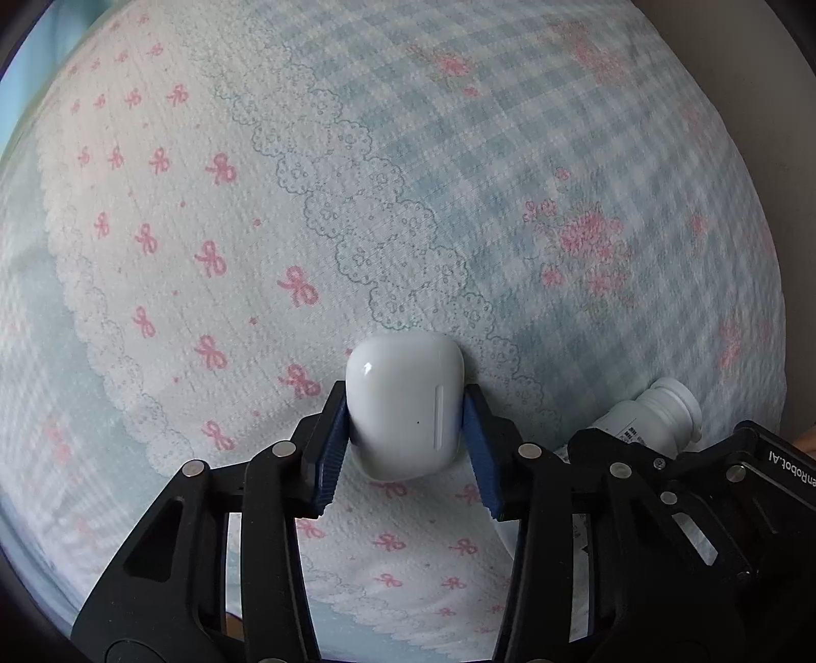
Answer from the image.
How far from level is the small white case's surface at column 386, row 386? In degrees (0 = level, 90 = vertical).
7 degrees.

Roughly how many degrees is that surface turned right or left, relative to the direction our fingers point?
Right by 5 degrees.

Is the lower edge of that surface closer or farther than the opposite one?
Farther.

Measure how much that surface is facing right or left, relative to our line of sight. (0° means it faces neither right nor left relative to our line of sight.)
Right by 2 degrees.

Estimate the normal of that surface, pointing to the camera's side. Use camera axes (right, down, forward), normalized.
x=0.10, y=0.27, z=-0.96

